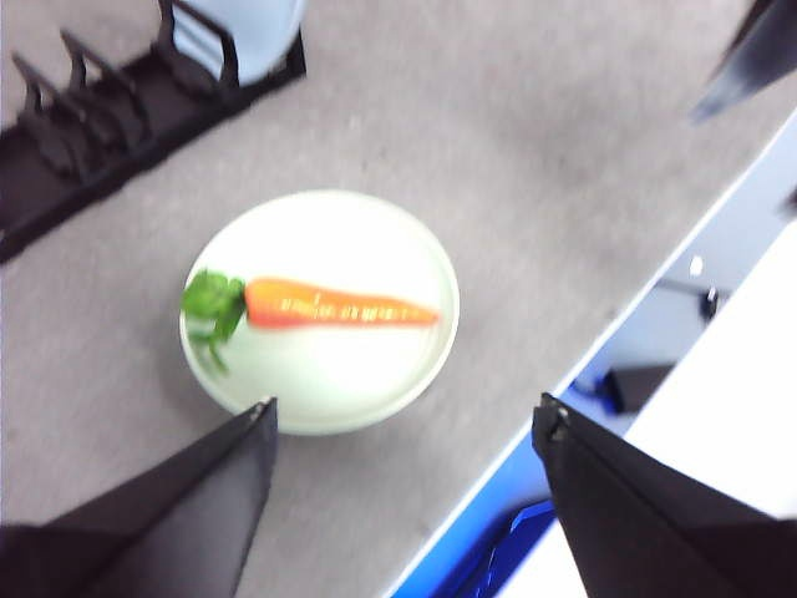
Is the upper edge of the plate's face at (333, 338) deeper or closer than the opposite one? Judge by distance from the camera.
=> deeper
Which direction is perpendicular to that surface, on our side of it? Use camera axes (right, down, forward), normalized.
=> [0.02, -0.50, -0.87]
